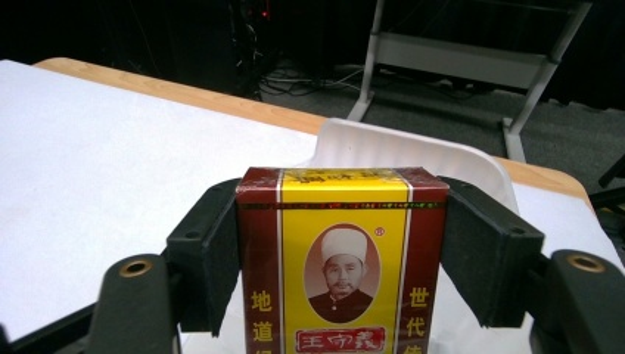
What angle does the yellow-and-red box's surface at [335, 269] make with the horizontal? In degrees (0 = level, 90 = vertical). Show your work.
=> Normal (right, down, forward): (0.04, 0.23, -0.97)
Up: (0.06, -0.73, -0.68)
Result: 61 degrees.
